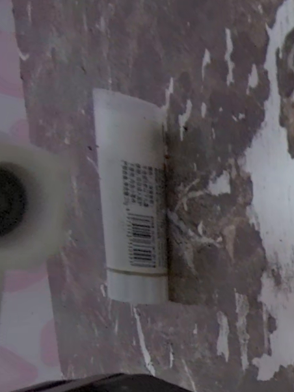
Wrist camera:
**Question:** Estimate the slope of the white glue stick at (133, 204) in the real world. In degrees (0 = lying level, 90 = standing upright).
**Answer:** 0°

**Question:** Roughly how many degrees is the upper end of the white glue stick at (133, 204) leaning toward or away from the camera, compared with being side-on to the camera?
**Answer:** 3° toward the camera

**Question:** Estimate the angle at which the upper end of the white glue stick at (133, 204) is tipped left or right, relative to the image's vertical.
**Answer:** 3° left

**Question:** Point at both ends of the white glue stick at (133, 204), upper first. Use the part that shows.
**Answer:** (127, 95) and (139, 303)

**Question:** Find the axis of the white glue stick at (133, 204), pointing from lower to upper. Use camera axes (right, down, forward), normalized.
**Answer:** (0.08, -1.00, -0.04)

